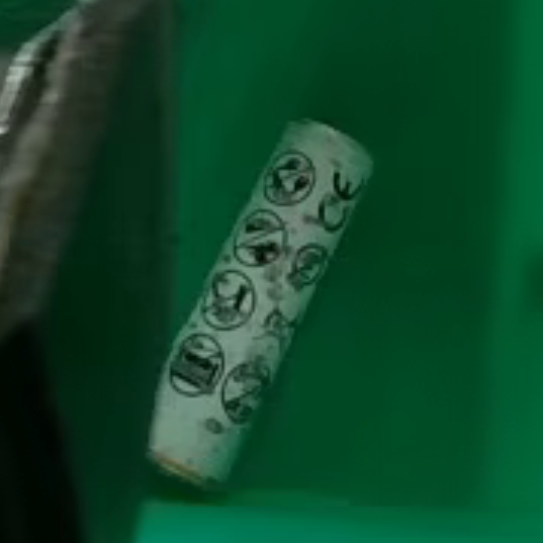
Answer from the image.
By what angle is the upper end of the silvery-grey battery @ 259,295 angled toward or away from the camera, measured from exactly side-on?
4 deg away from the camera.
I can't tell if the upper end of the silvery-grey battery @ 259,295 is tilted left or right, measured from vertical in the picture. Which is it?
Right.
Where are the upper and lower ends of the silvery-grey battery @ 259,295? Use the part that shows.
334,129 and 178,476
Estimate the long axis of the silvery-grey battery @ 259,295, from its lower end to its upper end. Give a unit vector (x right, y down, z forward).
[0.42, -0.90, 0.09]
